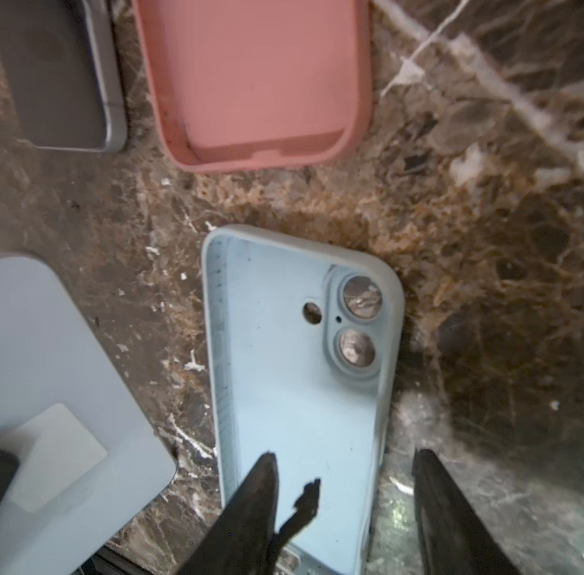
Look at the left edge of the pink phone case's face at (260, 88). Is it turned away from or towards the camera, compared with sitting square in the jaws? away
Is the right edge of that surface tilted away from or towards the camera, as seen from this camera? towards
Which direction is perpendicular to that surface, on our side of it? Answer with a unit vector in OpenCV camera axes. (-0.57, 0.32, -0.76)
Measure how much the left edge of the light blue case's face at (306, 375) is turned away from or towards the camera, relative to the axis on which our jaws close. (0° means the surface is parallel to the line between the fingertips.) away by 25°
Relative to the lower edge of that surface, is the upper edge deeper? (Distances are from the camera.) no
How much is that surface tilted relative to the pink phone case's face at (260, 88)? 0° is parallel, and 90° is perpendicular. 2°
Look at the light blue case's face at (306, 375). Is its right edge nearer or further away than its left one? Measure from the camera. nearer
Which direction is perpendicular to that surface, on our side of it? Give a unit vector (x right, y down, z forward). (-0.55, 0.32, -0.77)
